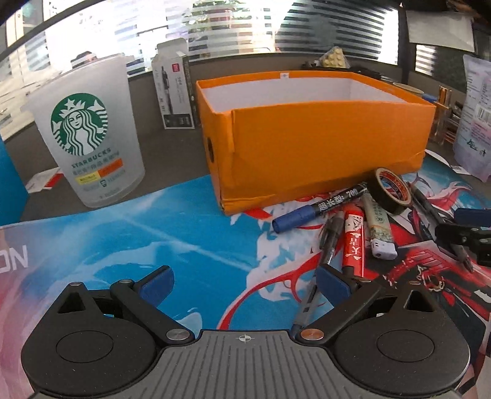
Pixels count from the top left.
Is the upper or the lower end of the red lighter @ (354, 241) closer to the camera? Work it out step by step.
Ends: upper (353, 205); lower (354, 277)
Axis, lower to upper (right, down, forward): (0.31, -0.62, 0.72)
Result: The lower end.
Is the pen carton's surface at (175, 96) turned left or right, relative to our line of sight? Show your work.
Normal (right, down, forward): (-0.34, 0.63, -0.70)
Result: Left.
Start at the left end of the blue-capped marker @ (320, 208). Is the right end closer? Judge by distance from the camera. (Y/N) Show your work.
Ends: right (367, 186); left (272, 229)
Axis, left to right (right, down, forward): (0.90, -0.34, 0.27)
Result: N
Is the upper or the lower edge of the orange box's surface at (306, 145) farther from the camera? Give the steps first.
Normal (right, down, forward): (0.23, 0.56, -0.79)
Result: The lower edge.
